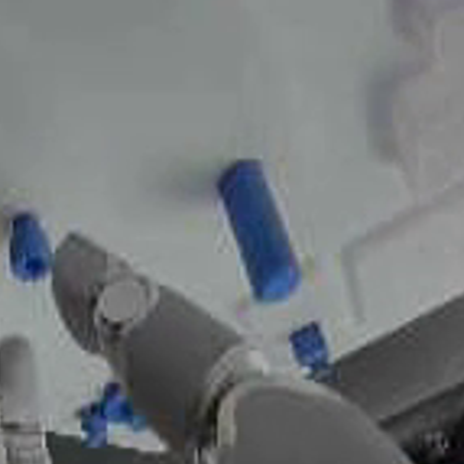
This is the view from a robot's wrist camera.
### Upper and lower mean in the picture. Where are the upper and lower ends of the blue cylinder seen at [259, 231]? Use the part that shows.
[232, 165] and [283, 298]

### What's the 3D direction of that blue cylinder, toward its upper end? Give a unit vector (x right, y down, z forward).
[-0.32, -0.73, 0.61]

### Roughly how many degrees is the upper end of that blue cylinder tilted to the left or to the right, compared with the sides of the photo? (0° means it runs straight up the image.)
21 deg left.

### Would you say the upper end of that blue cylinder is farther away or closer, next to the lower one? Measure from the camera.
Farther away.

